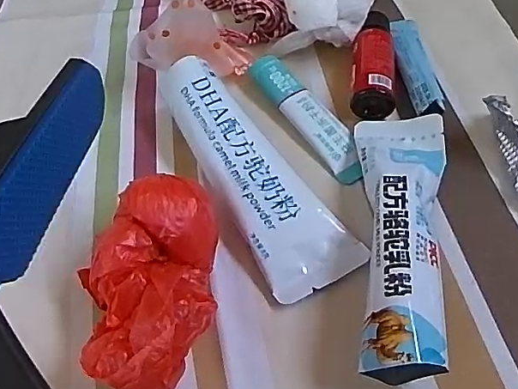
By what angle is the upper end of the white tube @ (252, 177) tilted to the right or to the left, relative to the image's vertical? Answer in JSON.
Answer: {"direction": "left", "degrees": 36}
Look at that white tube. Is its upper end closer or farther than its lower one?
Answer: farther
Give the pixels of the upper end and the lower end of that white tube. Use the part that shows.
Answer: (175, 62) and (335, 284)
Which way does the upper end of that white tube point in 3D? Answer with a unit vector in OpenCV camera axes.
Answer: x=-0.54, y=-0.78, z=0.32
